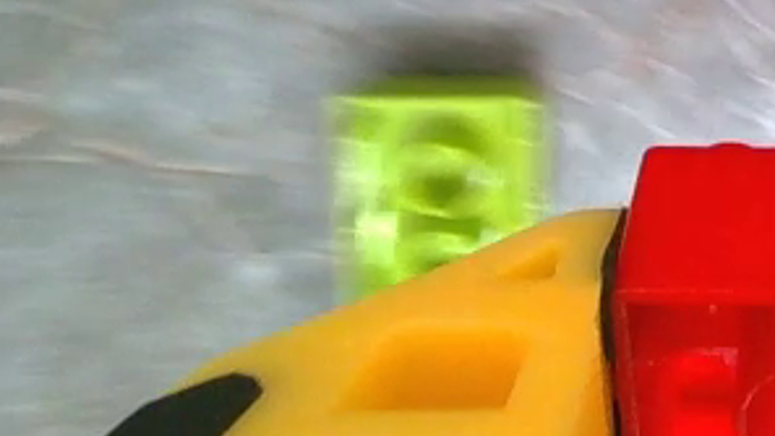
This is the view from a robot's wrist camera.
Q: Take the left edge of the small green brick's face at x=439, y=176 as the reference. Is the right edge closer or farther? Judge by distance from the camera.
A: closer
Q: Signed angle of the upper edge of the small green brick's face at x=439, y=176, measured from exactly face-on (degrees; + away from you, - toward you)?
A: -24
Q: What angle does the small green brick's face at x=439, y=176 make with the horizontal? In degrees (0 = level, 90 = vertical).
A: 3°
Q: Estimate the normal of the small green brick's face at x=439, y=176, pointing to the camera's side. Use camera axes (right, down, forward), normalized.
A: [-0.25, 0.43, -0.87]
